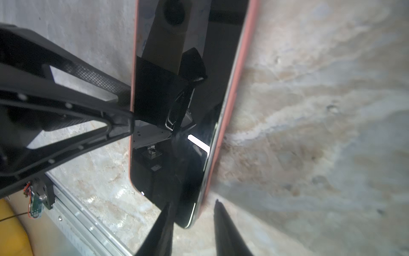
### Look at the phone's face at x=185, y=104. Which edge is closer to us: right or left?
right

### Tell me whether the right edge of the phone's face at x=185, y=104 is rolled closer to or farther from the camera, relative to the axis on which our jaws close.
closer

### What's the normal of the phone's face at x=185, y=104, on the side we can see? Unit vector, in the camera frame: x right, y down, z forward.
(-0.40, 0.21, -0.89)

